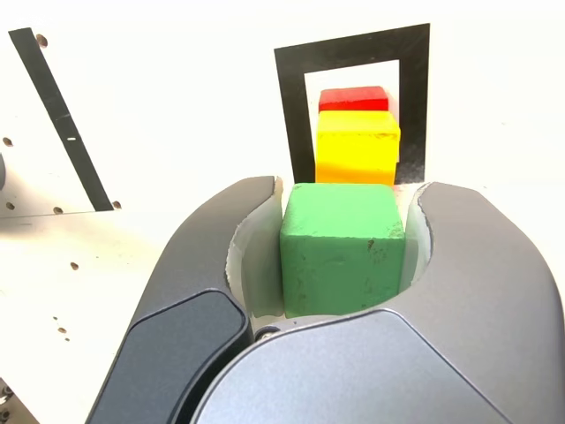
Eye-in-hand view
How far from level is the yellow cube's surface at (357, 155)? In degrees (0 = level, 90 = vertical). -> 2°
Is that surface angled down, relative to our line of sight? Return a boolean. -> True
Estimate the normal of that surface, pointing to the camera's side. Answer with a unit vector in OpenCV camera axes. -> [-0.14, 0.47, -0.87]
